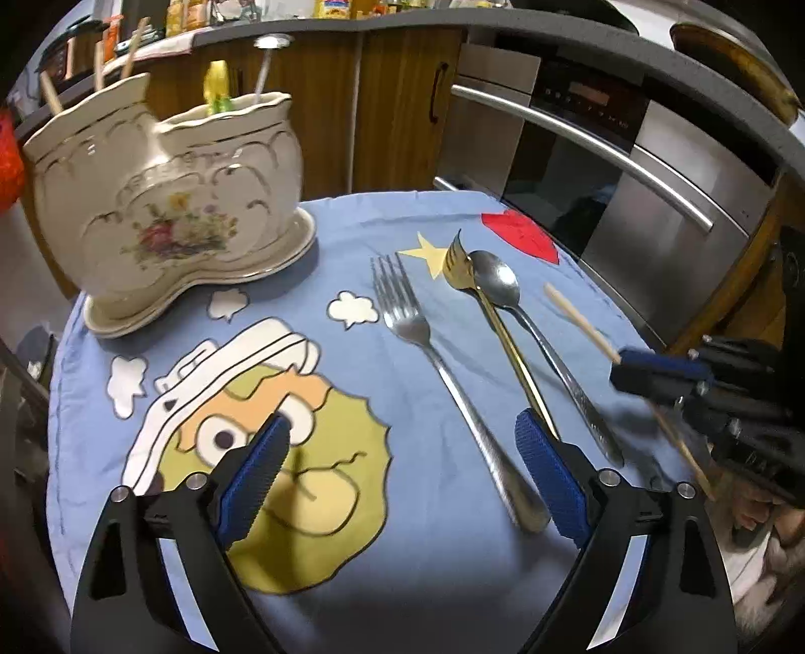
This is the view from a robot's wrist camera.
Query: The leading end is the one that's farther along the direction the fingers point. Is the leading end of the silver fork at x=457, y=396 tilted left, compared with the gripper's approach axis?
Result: Yep.
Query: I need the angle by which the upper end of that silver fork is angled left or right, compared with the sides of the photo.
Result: 32° left.
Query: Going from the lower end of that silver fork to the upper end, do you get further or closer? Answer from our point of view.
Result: Further.
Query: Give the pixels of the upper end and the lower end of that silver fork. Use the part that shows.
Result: x=371, y=260 and x=540, y=531
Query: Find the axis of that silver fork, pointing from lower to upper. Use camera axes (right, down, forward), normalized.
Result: (-0.43, -0.72, 0.55)
